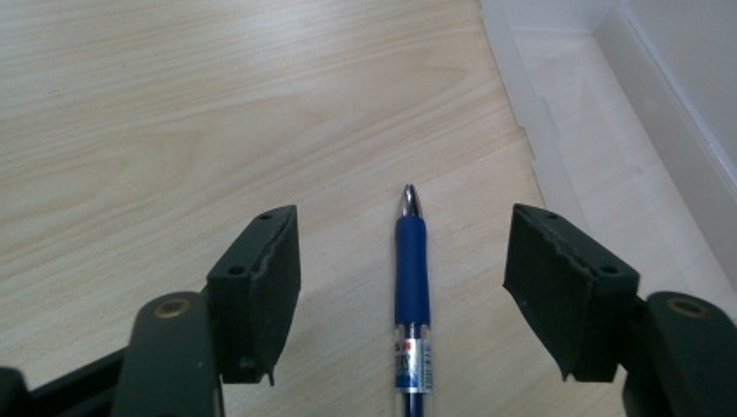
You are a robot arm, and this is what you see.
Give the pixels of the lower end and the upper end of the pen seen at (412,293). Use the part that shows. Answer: (413,416) and (410,185)
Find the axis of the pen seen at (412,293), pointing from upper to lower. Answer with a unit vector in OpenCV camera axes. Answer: (-0.04, 0.87, -0.49)
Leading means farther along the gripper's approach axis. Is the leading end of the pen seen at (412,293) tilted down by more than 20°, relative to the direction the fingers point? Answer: no
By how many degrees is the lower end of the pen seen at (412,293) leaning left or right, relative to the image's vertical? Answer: right by 1°
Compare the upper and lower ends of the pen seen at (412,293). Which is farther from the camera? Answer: upper
